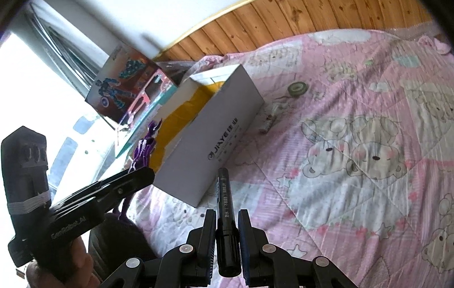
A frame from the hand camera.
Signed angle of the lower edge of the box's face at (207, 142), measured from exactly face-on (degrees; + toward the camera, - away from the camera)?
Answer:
-12
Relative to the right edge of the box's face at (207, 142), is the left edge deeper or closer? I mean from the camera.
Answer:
closer
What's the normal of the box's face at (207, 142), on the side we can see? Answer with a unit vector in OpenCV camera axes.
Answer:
(0.67, 0.18, -0.72)
